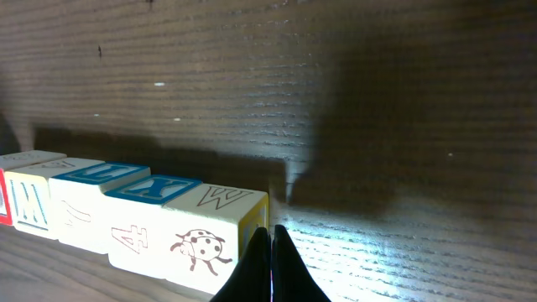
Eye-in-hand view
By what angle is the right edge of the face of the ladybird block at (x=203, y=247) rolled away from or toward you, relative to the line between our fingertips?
Toward me by 18 degrees.
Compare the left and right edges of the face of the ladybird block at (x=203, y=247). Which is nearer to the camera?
The right edge.
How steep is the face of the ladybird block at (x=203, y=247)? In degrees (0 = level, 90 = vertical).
4 degrees.
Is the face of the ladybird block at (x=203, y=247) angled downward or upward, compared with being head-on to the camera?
Downward.
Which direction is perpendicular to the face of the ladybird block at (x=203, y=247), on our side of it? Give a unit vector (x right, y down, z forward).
x=-0.30, y=0.13, z=-0.94
